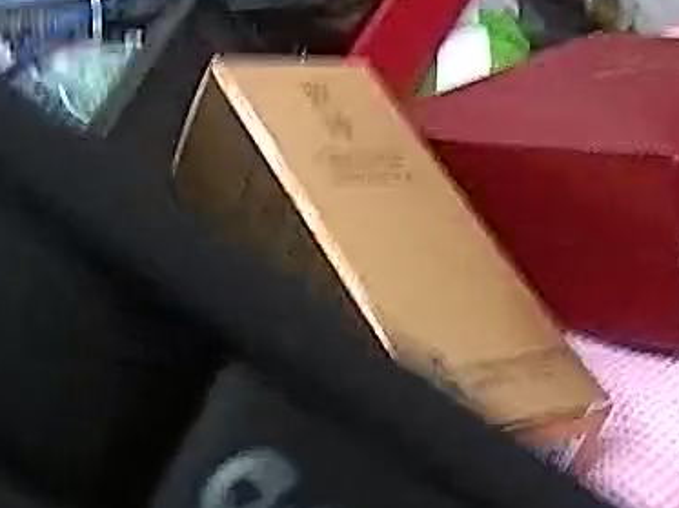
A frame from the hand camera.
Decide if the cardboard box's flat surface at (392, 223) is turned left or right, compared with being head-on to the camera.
Right.

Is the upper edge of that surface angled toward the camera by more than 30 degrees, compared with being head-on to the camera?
No.

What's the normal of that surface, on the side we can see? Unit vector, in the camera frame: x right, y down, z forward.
(0.25, -0.73, -0.63)

